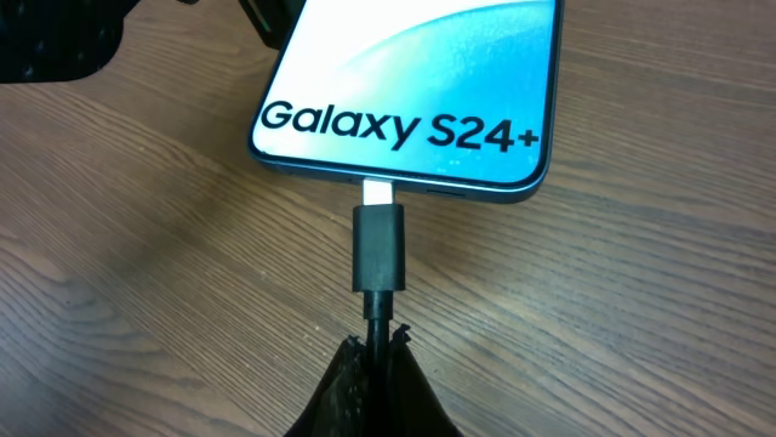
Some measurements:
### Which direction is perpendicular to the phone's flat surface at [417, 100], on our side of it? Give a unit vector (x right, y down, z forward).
x=-0.16, y=-0.34, z=-0.93

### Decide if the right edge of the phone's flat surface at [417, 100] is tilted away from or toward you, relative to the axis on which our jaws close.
Toward me.

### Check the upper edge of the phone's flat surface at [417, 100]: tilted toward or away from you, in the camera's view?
Away from me.

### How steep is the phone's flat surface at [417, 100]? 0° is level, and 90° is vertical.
3 deg.

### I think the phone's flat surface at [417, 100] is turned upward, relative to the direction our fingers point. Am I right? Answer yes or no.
Yes.

